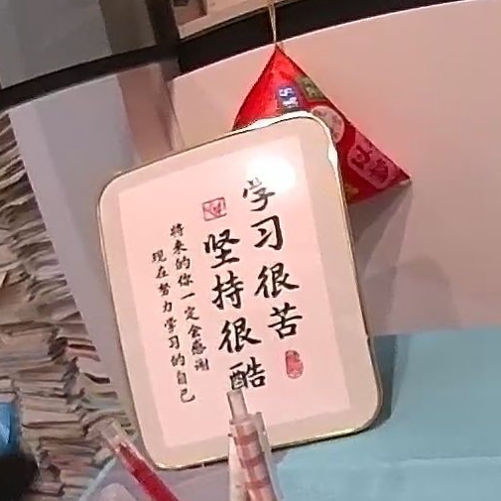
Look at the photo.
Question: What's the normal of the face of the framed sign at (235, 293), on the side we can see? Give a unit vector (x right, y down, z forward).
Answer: x=-0.30, y=-0.12, z=-0.95

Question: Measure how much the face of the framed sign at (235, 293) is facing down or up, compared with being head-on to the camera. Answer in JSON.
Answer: {"direction": "up", "degrees": 3}

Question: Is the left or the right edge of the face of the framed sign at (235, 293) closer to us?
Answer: Right.

